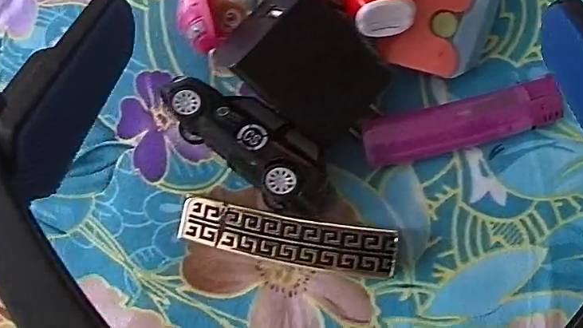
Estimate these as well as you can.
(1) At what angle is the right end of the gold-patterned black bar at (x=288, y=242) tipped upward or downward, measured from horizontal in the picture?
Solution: downward by 12 deg
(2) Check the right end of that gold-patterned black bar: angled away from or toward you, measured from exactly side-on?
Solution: toward me
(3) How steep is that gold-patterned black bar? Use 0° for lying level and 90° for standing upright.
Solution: 1 deg
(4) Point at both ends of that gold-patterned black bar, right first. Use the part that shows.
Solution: (x=397, y=258) and (x=181, y=214)
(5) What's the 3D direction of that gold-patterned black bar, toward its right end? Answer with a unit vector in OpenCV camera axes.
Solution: (0.97, 0.19, -0.16)
